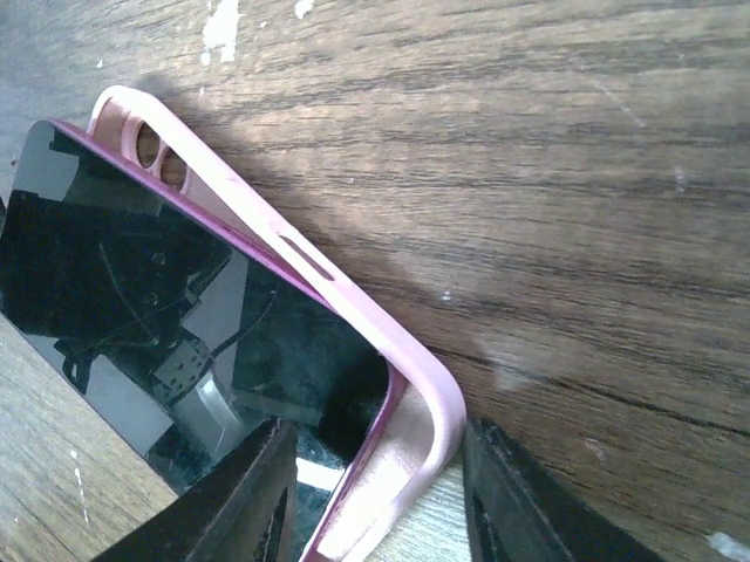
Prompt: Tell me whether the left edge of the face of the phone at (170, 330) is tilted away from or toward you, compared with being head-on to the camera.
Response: away

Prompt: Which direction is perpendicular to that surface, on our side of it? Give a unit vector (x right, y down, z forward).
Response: x=-0.44, y=0.05, z=-0.90

